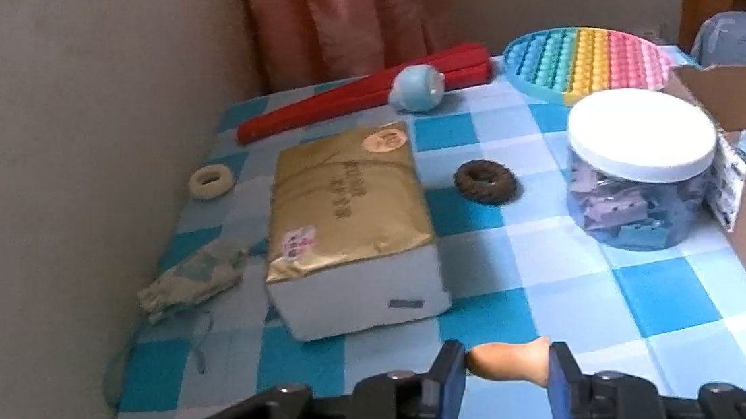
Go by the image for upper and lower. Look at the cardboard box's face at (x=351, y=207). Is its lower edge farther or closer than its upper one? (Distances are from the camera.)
closer

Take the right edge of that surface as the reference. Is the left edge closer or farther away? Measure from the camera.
farther away

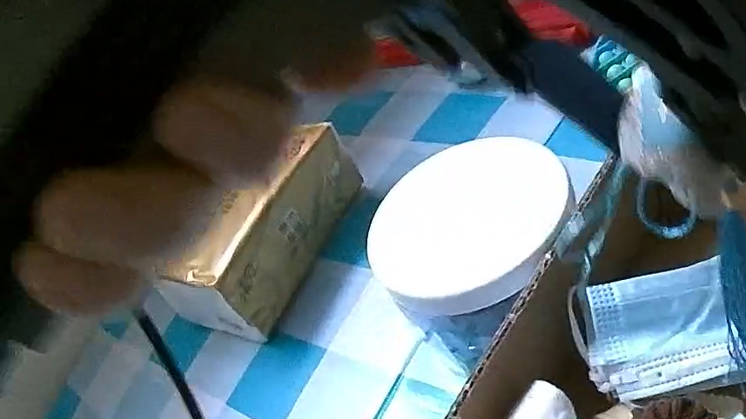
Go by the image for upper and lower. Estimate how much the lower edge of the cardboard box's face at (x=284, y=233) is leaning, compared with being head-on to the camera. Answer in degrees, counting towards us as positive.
-3

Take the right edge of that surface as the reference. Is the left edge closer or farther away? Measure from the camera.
closer

